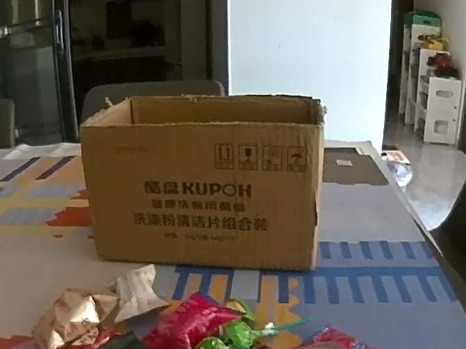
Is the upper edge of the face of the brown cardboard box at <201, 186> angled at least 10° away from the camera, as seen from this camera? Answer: No.
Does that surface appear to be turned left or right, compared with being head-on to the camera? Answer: Left.
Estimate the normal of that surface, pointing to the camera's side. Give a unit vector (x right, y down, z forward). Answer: [-0.16, 0.36, -0.92]
